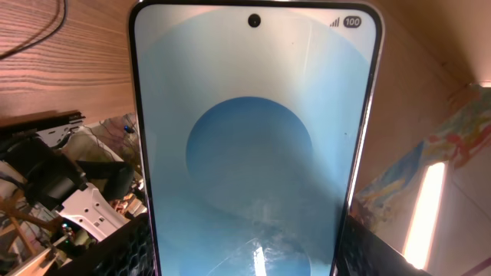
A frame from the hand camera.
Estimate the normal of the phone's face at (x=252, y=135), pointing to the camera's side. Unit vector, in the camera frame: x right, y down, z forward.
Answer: [-0.03, 0.31, -0.95]
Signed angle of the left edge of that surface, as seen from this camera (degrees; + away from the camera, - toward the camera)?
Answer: 1
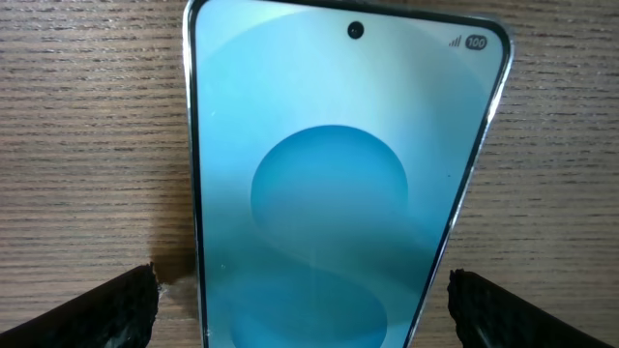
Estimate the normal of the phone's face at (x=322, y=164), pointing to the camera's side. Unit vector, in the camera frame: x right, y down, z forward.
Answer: [0.05, 0.40, -0.92]
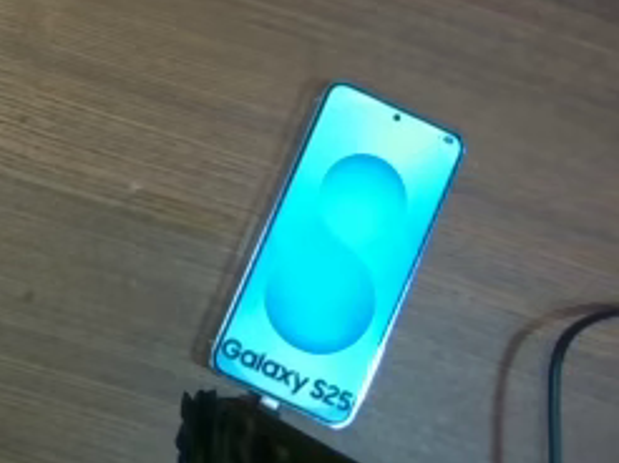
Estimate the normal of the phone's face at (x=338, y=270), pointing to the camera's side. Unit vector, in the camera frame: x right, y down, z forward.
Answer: [0.51, 0.03, -0.86]
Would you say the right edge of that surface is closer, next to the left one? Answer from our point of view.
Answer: No.
